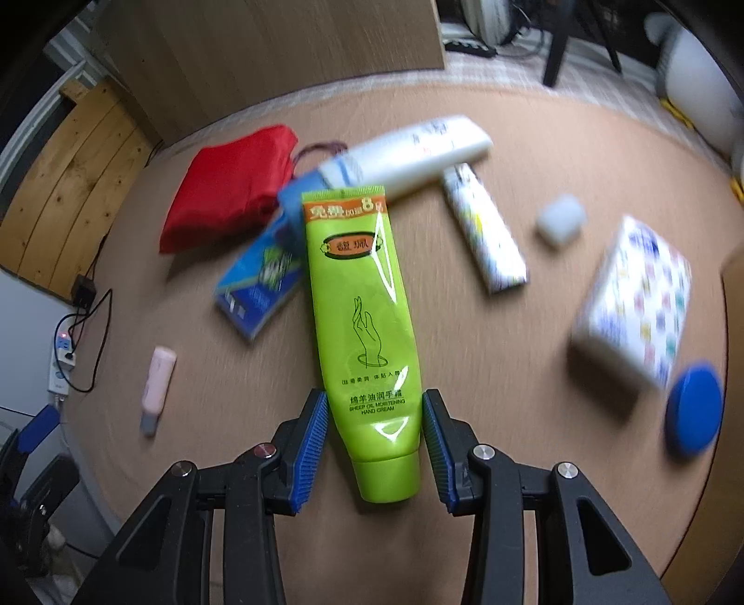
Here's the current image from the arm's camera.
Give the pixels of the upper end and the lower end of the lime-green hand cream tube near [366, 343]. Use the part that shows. [341, 184] and [394, 502]
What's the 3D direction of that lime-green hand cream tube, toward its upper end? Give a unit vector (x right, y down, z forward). x=-0.16, y=-0.95, z=0.26
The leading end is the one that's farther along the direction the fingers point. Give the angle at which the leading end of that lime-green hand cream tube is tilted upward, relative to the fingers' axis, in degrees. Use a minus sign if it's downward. 64
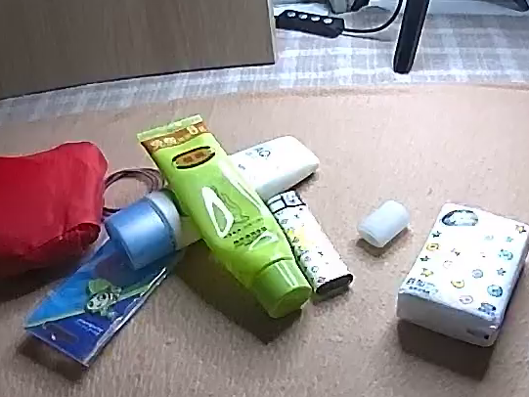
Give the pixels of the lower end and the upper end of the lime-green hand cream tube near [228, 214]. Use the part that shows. [296, 309] and [162, 118]
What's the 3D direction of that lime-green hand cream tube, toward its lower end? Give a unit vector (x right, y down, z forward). x=0.50, y=0.65, z=-0.58
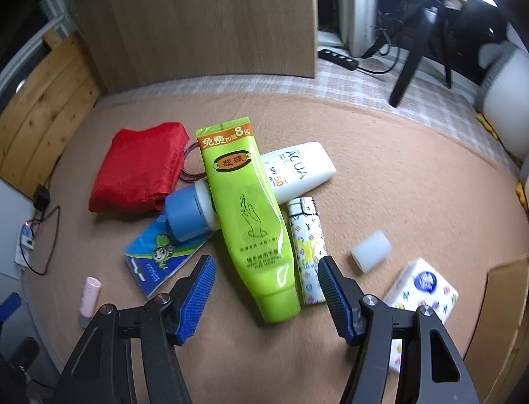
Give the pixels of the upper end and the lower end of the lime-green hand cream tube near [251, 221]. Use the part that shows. [219, 122] and [286, 319]
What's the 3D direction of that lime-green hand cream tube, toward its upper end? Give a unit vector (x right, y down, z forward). x=-0.33, y=-0.90, z=0.28
